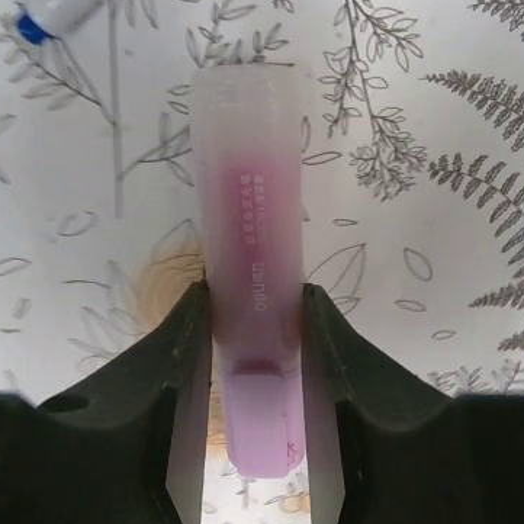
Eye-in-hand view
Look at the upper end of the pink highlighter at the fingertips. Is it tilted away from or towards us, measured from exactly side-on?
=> Towards us
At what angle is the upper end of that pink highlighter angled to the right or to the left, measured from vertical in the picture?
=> 2° to the left
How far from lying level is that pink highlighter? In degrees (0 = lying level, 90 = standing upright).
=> 3°
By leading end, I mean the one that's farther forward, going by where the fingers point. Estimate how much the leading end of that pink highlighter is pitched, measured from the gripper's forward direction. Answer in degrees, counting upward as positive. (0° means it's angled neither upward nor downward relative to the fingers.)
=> 64
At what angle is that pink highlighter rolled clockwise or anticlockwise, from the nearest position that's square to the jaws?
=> 2° anticlockwise
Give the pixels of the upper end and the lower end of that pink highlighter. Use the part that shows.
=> (246, 65) and (263, 478)
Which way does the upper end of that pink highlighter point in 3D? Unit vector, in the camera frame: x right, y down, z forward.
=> (-0.03, -0.88, -0.47)
